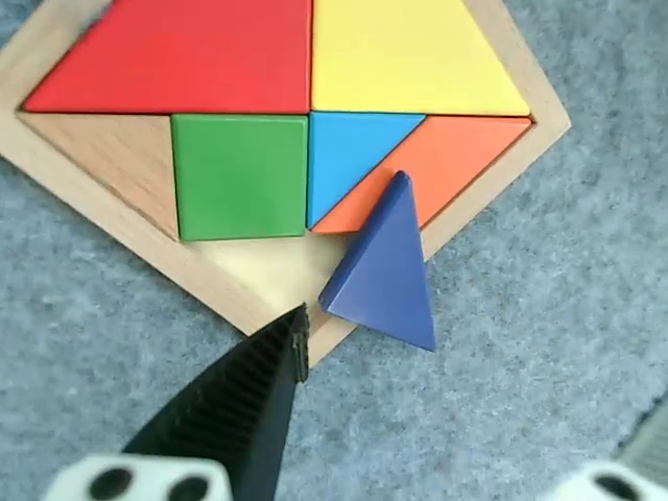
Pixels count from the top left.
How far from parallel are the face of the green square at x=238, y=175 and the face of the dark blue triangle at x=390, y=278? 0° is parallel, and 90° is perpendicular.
1°
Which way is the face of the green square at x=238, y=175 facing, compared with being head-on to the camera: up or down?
down
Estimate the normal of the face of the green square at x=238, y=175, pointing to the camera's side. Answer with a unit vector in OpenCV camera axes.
x=0.25, y=0.38, z=-0.89
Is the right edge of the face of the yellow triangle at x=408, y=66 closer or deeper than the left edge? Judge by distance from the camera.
deeper
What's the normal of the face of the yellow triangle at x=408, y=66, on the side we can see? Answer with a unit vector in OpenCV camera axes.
x=0.26, y=0.37, z=-0.89
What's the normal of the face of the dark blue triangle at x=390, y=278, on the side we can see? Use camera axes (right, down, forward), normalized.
x=0.25, y=0.37, z=-0.89
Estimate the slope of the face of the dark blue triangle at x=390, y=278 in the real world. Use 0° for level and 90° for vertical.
1°
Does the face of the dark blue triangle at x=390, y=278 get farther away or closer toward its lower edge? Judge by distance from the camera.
farther away
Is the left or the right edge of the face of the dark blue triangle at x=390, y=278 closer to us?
left
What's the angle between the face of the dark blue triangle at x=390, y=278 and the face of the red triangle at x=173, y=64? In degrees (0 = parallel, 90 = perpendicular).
1°
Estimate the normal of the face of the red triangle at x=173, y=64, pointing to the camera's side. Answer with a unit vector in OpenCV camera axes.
x=0.24, y=0.36, z=-0.90
